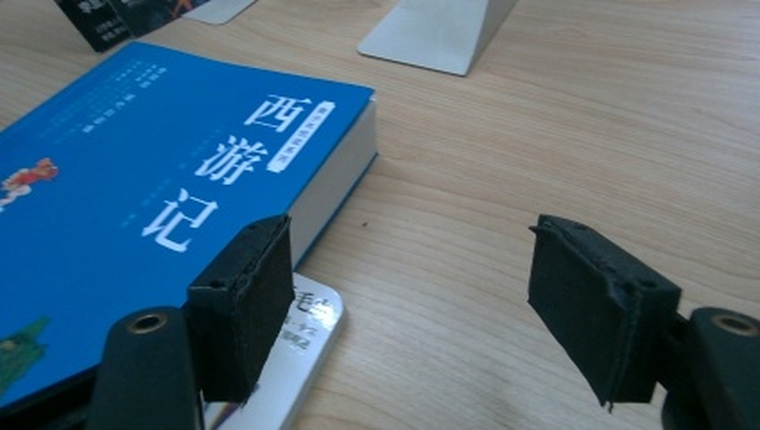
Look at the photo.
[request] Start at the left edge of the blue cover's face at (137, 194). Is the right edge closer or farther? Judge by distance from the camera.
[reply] Closer.
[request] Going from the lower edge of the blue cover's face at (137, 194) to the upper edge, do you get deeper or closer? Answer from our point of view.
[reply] Deeper.
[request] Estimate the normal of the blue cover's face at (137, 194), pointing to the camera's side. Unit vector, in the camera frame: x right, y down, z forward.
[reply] (-0.12, -0.59, -0.80)
